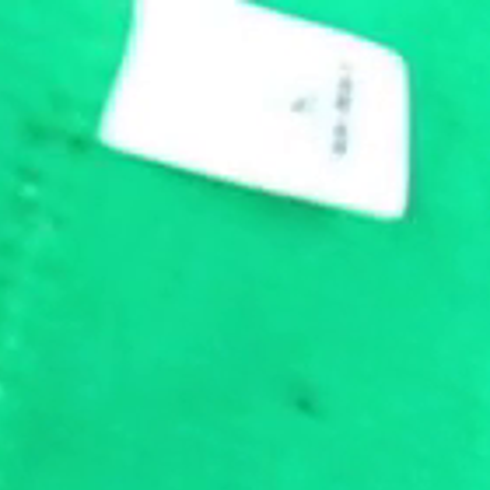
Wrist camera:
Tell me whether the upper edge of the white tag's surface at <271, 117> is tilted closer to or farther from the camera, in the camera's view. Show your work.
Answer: Normal (right, down, forward): (0.21, -0.24, -0.95)
Result: farther
